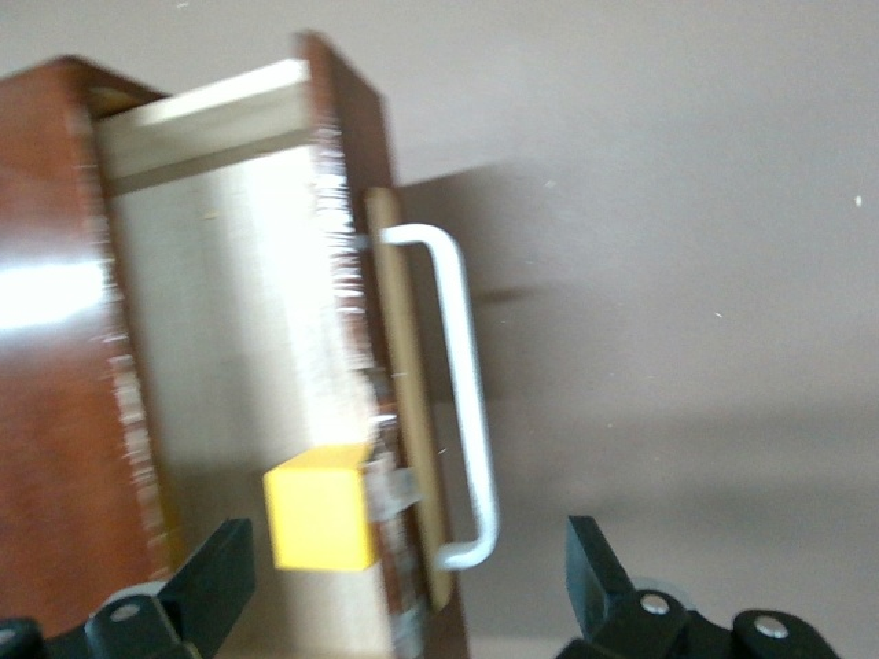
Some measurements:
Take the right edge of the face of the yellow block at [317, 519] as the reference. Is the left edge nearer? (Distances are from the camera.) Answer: Nope
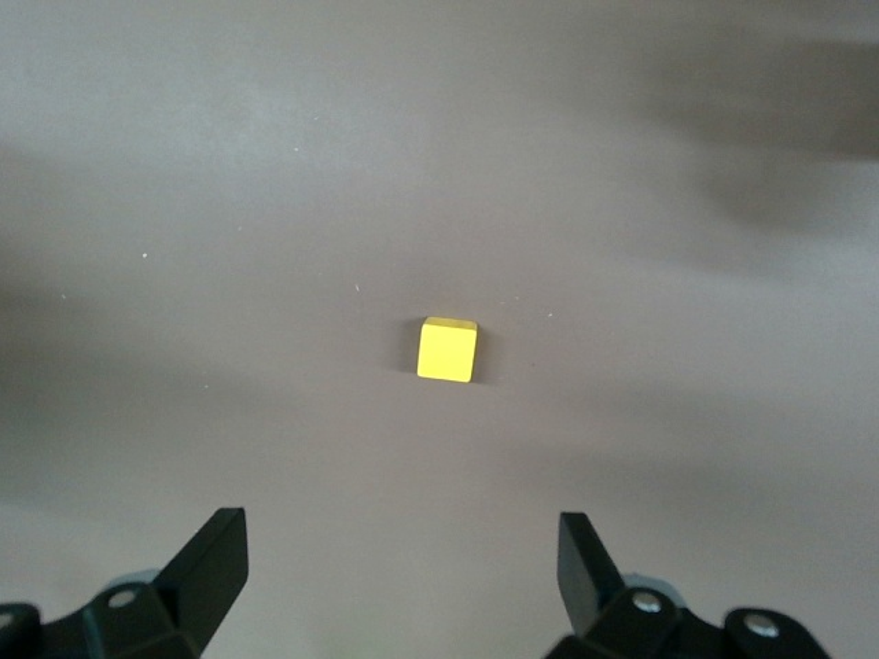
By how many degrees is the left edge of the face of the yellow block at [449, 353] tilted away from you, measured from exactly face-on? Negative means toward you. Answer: 1
